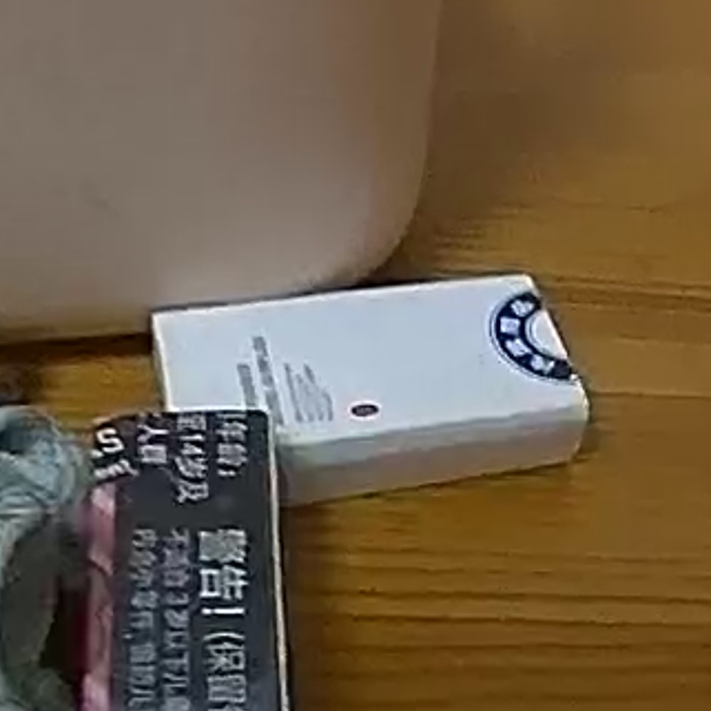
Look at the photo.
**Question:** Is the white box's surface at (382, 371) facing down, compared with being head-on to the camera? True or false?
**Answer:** False

